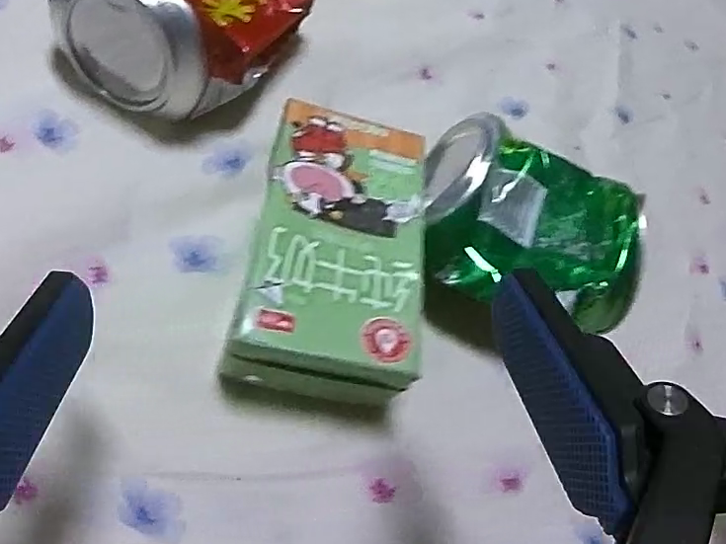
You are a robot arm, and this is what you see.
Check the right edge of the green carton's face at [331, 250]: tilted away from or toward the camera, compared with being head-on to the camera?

away from the camera

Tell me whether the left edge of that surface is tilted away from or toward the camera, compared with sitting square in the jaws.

toward the camera

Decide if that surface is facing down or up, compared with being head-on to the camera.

up

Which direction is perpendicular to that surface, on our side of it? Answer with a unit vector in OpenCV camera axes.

x=0.33, y=-0.46, z=-0.83

